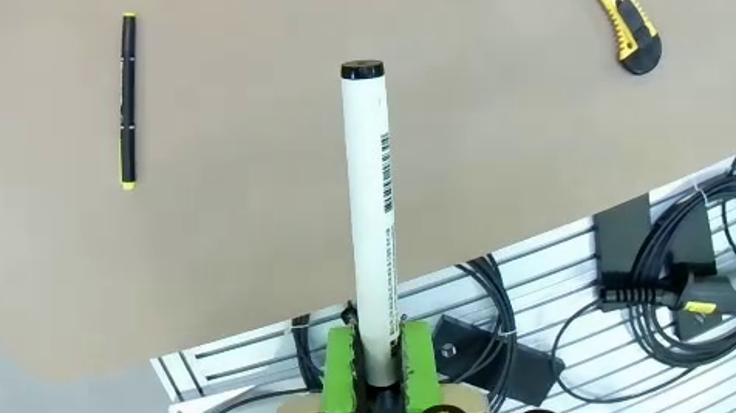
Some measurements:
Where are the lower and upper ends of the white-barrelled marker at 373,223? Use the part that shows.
384,386 and 361,61
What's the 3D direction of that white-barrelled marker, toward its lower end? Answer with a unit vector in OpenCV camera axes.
x=0.07, y=0.92, z=0.38
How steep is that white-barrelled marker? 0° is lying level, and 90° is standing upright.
9 deg
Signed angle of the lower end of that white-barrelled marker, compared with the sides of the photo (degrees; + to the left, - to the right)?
-4
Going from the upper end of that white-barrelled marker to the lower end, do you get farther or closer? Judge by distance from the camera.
farther
